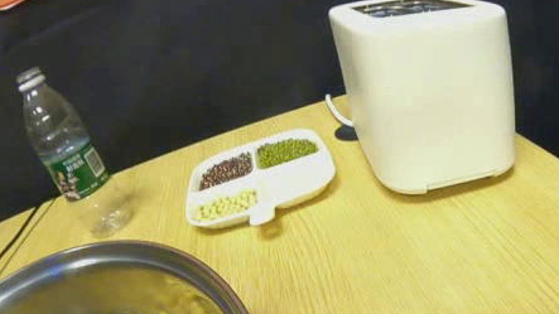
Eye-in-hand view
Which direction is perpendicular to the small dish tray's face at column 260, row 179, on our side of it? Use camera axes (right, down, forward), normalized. [-0.34, -0.84, -0.43]
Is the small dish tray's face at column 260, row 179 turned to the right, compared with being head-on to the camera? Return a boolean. False
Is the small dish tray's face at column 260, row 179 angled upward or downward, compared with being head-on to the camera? Upward
